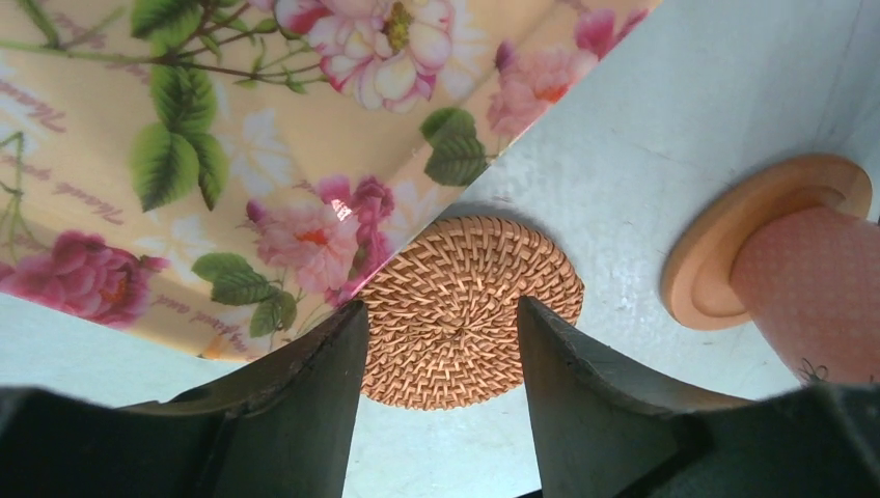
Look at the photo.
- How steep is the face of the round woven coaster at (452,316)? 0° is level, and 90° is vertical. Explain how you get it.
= Normal (right, down, forward): x=0.21, y=0.57, z=-0.79
Up: x=0.22, y=0.60, z=-0.76
Result: 3°
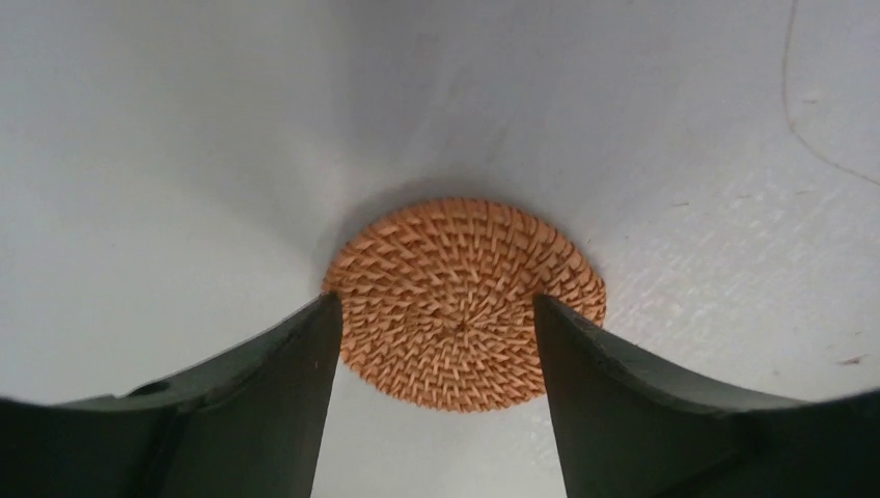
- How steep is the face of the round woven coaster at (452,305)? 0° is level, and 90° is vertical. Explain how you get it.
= Normal (right, down, forward): x=-0.04, y=0.49, z=-0.87
Up: x=-0.05, y=0.57, z=-0.82
Result: 5°
